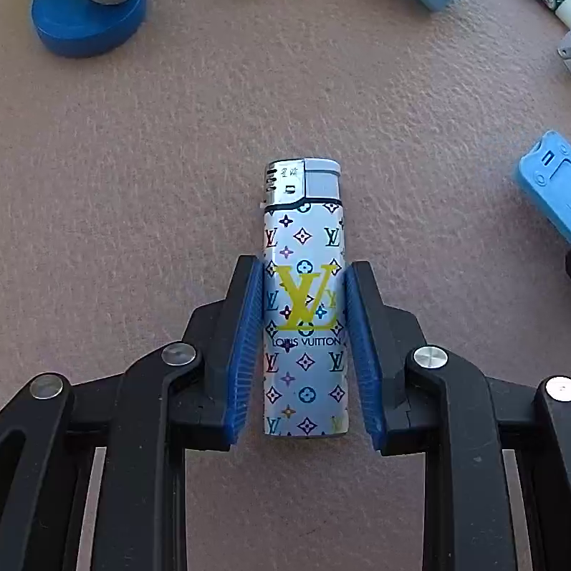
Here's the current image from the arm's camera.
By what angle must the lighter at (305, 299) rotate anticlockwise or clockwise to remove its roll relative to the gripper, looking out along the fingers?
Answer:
Turn it 2° clockwise
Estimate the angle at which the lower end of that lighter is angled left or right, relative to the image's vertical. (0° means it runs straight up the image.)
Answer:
2° right
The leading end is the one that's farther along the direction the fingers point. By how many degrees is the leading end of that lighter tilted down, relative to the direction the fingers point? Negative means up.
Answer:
-51
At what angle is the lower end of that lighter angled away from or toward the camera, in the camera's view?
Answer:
5° toward the camera
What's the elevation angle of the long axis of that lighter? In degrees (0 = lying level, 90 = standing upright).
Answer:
2°
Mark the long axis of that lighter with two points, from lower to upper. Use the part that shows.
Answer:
(309, 438) and (301, 158)
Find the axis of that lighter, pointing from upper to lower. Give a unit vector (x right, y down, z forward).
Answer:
(0.02, 0.99, -0.12)
